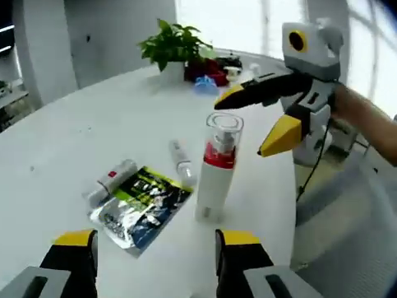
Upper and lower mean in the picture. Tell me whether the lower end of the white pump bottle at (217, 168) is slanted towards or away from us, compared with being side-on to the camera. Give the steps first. Ends: lower (205, 221); upper (225, 113)
Axis, upper to lower (right, down, forward): [-0.08, 0.85, 0.51]
Result: Away.
